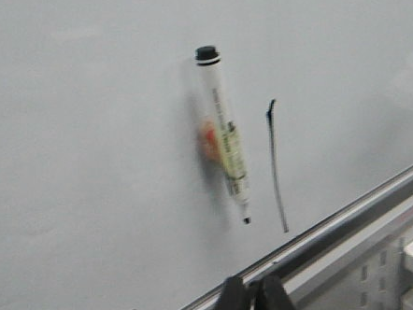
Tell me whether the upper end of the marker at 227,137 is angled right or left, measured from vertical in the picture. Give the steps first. Ends: upper 206,46; lower 247,223
Result: Left
